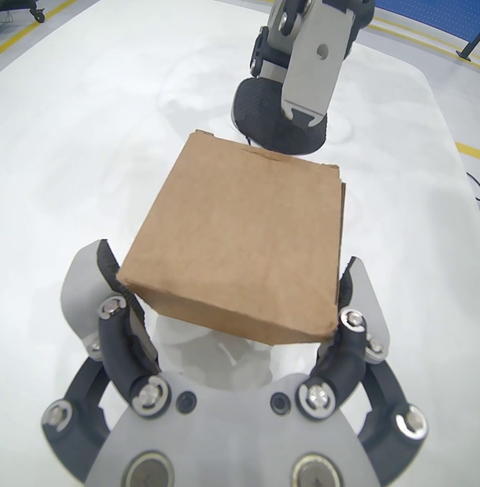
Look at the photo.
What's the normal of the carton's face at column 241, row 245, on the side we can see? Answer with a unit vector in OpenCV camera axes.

(0.13, -0.46, -0.88)

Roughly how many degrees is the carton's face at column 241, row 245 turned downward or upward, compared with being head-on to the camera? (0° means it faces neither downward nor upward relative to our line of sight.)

Up by 27°

